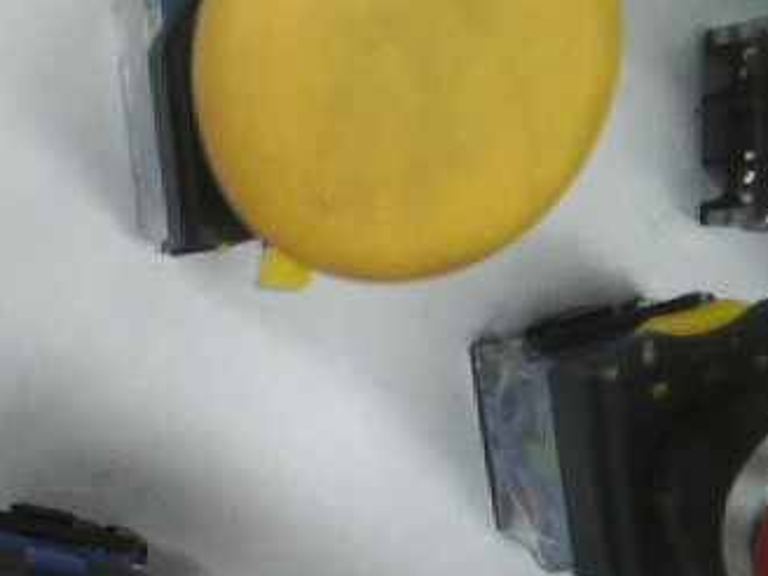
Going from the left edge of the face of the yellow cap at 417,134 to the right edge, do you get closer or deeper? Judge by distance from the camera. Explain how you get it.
Normal (right, down, forward): (0.36, 0.10, -0.93)
Result: deeper
